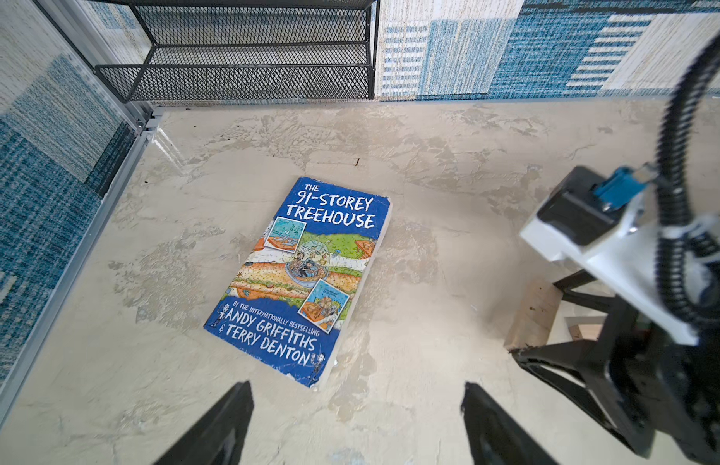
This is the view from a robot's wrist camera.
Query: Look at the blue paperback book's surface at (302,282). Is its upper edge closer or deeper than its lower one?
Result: deeper
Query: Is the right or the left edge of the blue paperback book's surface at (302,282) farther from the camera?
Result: the left edge
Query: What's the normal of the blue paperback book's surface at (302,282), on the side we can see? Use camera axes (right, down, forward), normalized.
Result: [-0.09, -0.53, -0.84]
